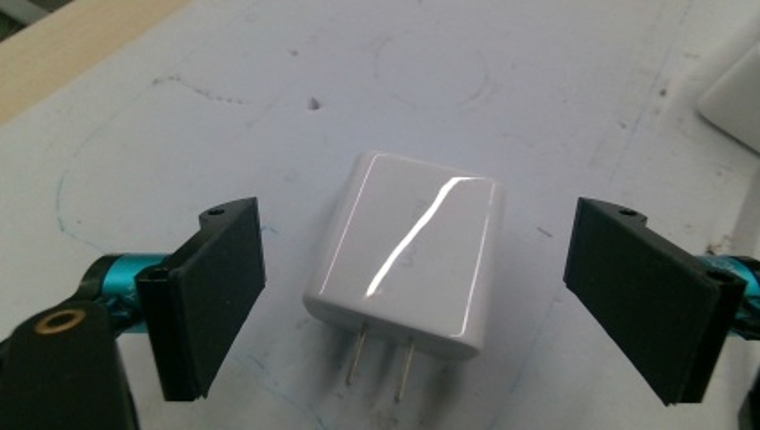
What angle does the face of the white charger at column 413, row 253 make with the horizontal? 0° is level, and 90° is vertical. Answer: 1 deg
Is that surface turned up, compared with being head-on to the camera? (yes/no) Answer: yes
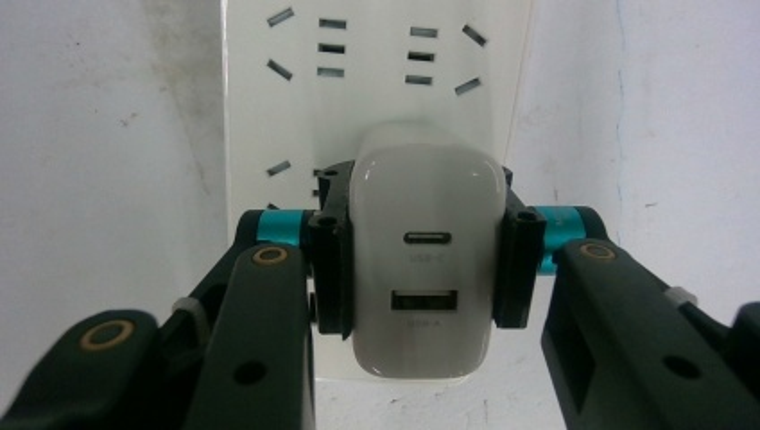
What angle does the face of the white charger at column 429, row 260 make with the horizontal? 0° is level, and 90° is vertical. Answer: 1 deg
